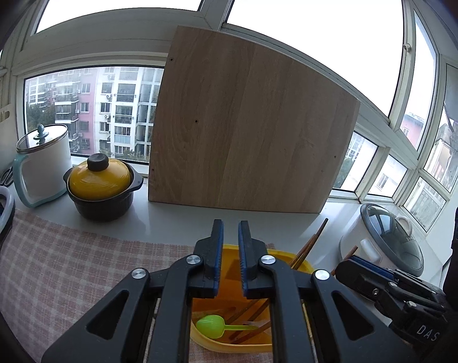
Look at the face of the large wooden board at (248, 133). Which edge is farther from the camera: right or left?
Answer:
Right
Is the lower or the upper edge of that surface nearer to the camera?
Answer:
Upper
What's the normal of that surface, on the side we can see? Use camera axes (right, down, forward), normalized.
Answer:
(0.21, 0.44, -0.87)
